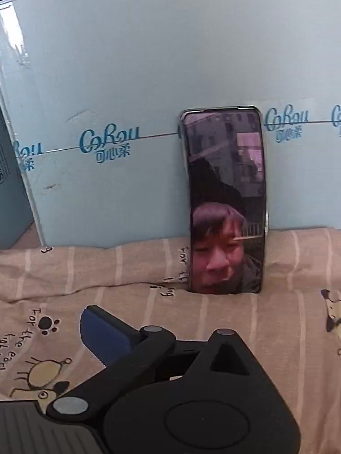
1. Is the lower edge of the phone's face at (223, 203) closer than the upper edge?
No
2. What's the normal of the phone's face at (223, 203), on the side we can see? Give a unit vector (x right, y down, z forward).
[0.05, 0.25, -0.97]
